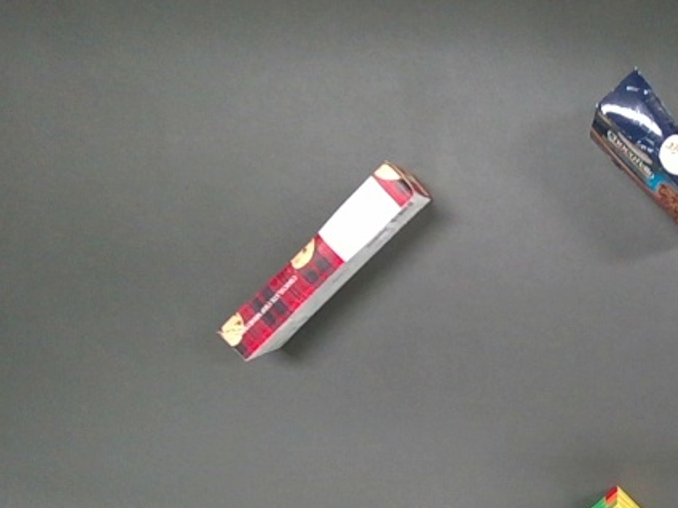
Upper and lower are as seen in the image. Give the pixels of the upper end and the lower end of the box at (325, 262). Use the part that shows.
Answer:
(411, 174) and (237, 352)
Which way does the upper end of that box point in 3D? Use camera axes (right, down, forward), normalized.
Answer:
(0.67, -0.70, -0.24)
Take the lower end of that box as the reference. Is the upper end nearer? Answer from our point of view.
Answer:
yes
